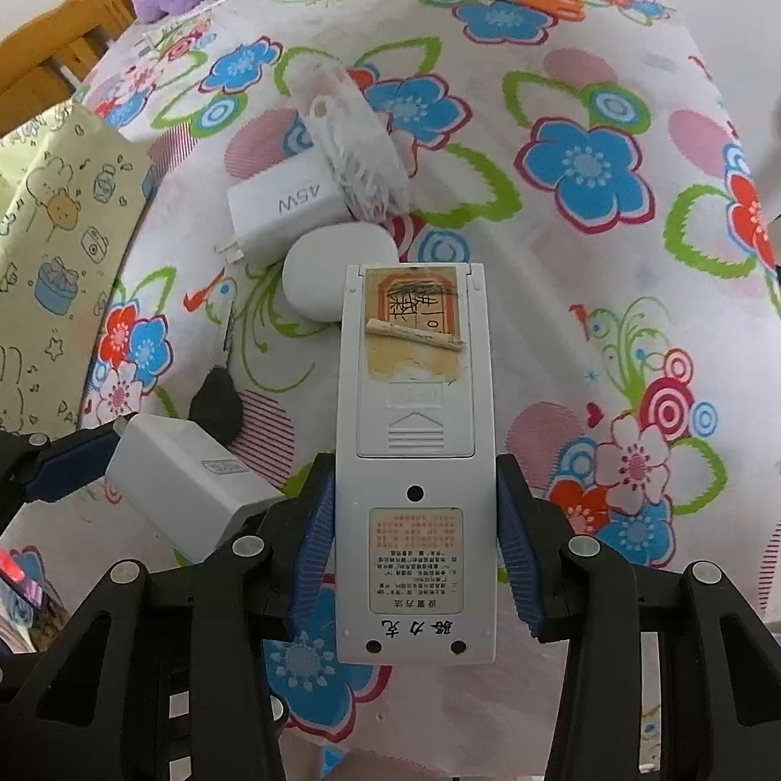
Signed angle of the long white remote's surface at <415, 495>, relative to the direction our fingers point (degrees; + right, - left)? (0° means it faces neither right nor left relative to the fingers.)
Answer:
-3
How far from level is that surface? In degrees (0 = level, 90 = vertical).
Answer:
4 degrees
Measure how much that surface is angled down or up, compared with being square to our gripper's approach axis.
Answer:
32 degrees up
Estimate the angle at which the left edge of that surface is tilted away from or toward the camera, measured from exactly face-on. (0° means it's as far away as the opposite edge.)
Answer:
2 degrees away
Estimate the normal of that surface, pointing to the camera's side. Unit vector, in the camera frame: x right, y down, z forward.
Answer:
(-0.10, -0.22, -0.97)
